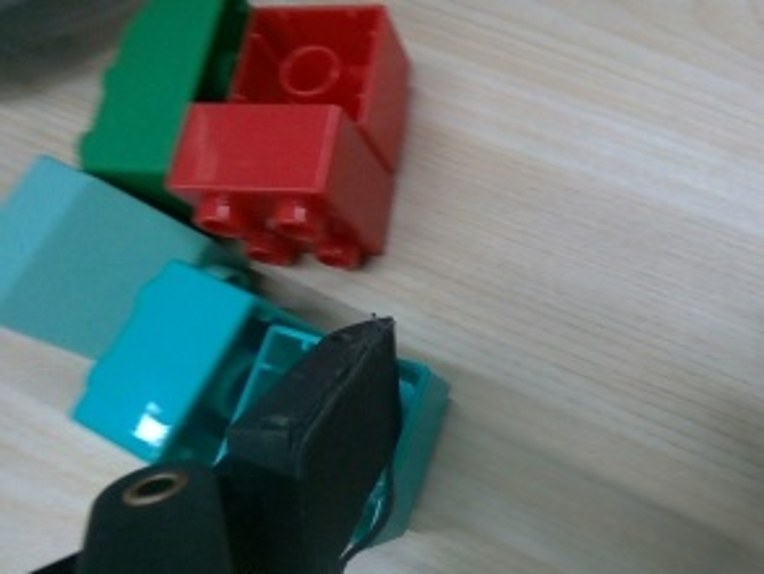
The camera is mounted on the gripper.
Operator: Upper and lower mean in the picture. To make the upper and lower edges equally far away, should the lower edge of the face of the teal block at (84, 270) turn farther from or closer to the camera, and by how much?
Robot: Turn it 1 degree closer to the camera.
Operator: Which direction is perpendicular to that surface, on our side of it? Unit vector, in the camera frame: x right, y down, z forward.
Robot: [0.30, 0.04, -0.95]
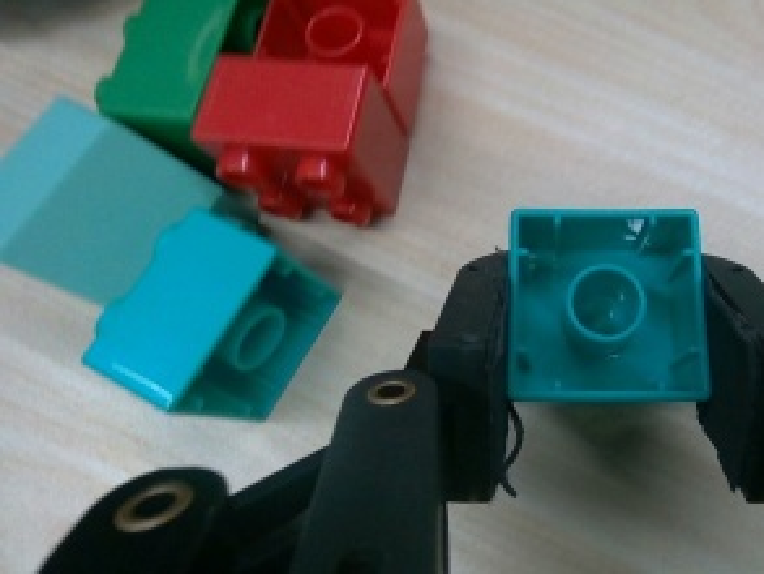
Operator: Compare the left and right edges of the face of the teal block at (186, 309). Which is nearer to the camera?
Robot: The right edge.
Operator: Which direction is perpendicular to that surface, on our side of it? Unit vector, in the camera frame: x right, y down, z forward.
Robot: [-0.29, -0.29, -0.91]
